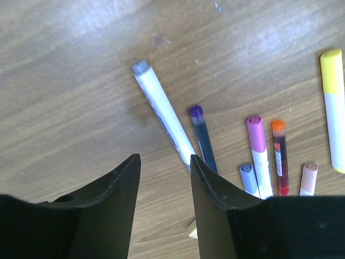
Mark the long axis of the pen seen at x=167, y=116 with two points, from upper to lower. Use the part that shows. x=137, y=62 and x=195, y=168
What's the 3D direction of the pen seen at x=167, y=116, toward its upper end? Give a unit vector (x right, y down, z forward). x=-0.43, y=-0.76, z=-0.49
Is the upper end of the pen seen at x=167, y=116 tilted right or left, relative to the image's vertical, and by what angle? Left by 29°.
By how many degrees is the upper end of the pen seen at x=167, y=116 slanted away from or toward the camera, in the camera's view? Toward by 28°.
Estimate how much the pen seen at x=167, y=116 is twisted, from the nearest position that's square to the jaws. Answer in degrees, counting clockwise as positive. -26
